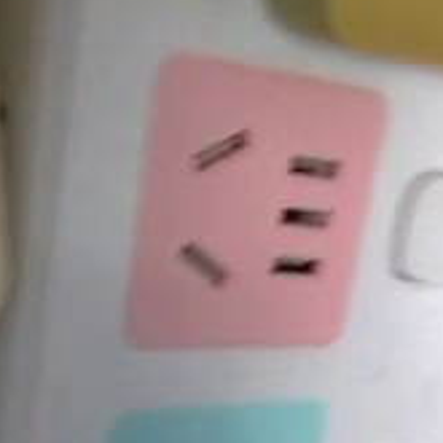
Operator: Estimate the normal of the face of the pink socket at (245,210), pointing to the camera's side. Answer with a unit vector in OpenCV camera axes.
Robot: x=0.54, y=0.23, z=-0.81
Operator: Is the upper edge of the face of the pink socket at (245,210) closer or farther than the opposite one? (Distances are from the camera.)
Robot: Closer
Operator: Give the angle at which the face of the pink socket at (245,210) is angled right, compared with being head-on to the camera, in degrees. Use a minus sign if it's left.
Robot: 35
